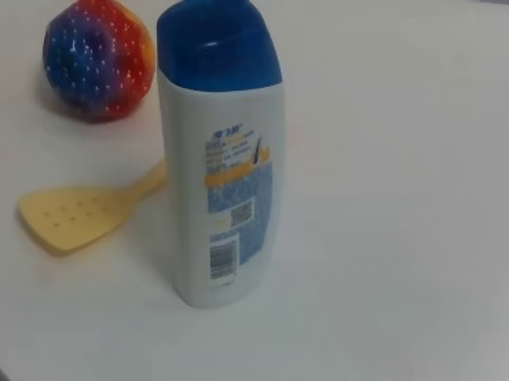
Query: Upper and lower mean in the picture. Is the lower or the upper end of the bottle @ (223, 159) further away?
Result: The lower end
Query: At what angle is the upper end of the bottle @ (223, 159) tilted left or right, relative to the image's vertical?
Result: Left by 1 degree
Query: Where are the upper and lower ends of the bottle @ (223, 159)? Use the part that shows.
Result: (220, 0) and (226, 305)
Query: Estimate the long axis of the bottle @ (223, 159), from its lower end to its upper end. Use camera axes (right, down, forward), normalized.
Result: x=0.02, y=-0.73, z=-0.69
